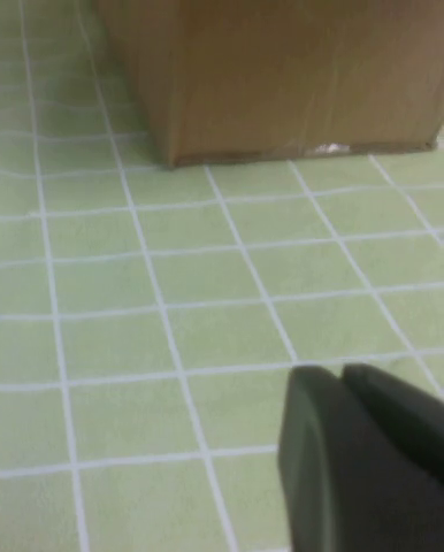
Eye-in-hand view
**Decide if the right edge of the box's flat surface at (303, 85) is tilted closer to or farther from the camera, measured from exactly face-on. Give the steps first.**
Normal (right, down, forward): [0.23, 0.69, -0.68]
Result: farther

